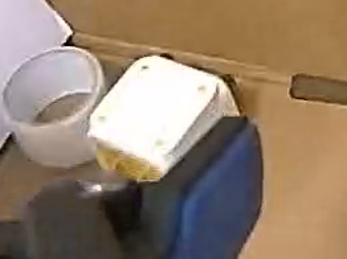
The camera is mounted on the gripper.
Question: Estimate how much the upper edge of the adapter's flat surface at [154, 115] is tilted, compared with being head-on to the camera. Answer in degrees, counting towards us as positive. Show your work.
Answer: Normal (right, down, forward): x=-0.30, y=-0.55, z=-0.78
Result: -36

